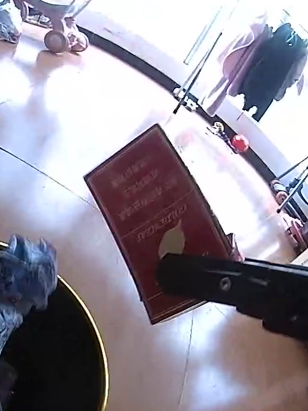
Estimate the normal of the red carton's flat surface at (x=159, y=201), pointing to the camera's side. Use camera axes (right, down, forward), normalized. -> [-0.36, -0.15, -0.92]
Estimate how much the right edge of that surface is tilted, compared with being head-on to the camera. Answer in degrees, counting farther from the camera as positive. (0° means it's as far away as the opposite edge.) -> -20
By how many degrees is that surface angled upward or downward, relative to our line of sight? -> 10 degrees up
